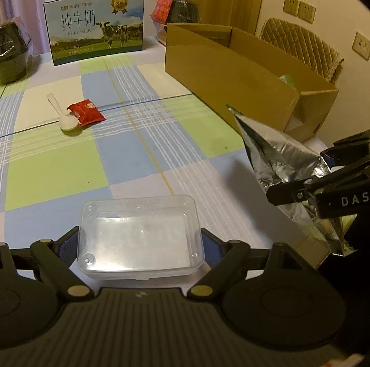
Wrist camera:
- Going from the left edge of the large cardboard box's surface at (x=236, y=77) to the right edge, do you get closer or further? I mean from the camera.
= closer
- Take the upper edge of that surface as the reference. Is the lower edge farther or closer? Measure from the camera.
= farther
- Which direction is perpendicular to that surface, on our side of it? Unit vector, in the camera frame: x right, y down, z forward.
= (-0.84, 0.36, -0.41)
